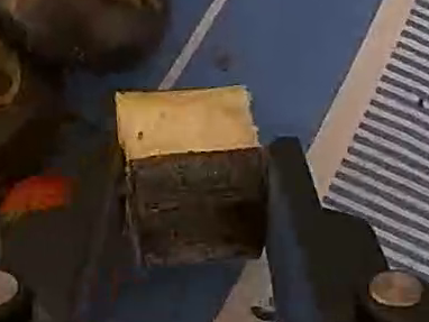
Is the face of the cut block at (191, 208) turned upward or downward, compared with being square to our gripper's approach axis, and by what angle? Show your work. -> Normal (right, down, forward): x=0.11, y=0.53, z=-0.84
Fingers: x=-0.03, y=-0.51, z=0.86
Result: 2 degrees down.
